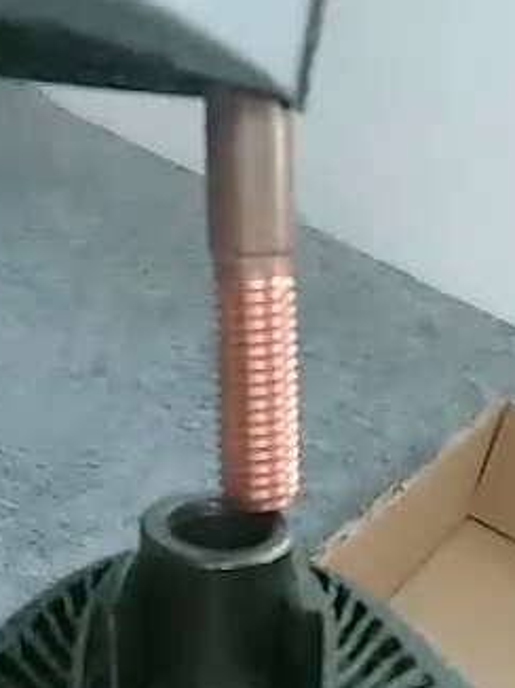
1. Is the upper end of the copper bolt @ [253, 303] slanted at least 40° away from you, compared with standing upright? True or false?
false
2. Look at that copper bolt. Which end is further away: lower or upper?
lower
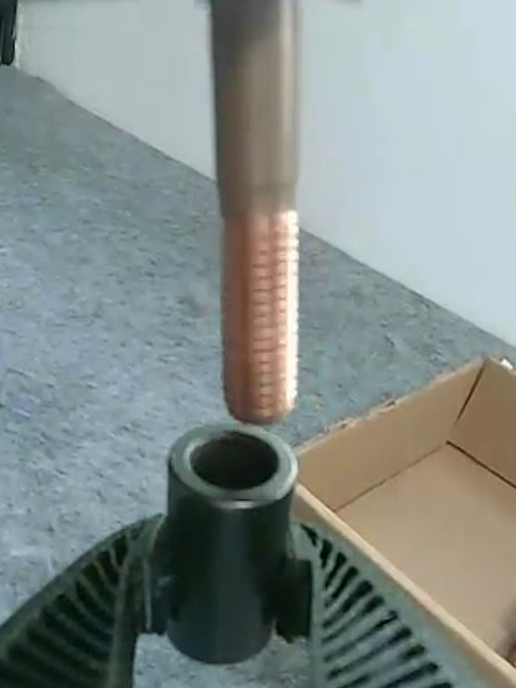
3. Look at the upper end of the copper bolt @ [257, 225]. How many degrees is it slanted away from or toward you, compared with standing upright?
13° away
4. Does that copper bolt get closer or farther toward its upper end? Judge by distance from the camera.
closer
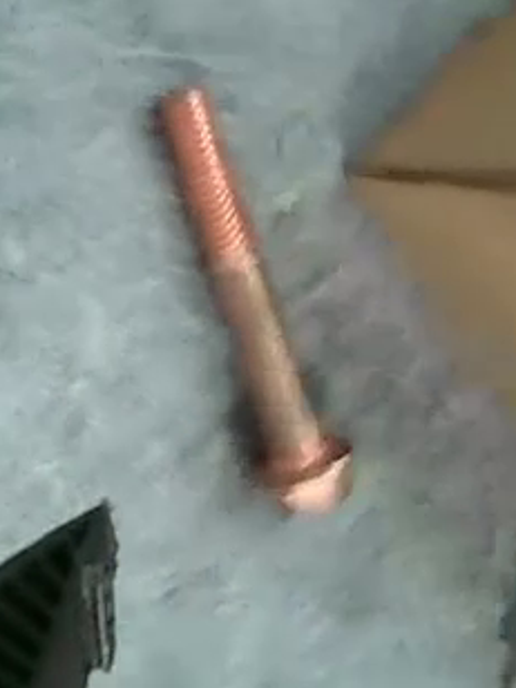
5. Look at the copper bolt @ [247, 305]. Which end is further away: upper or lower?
lower
